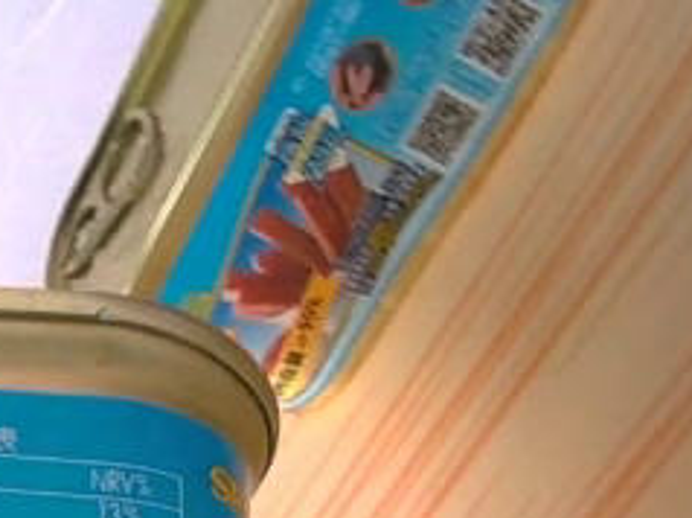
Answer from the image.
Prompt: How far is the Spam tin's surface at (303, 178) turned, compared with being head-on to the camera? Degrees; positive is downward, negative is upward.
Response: 14

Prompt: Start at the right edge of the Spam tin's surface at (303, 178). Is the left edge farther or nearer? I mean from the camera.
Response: Nearer.

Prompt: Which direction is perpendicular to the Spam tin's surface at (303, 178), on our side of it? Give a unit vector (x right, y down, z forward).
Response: (0.39, 0.29, -0.87)

